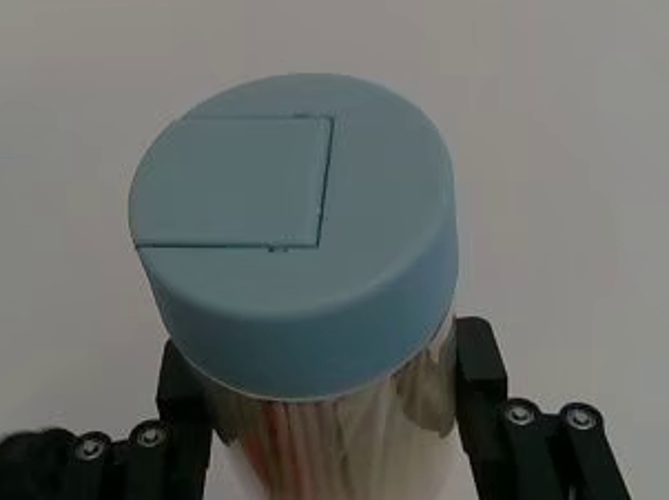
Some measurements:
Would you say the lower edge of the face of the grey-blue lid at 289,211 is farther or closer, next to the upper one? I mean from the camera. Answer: closer
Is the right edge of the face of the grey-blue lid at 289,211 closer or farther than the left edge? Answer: closer
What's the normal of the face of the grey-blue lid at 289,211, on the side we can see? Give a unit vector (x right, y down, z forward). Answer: [-0.12, -0.61, -0.78]
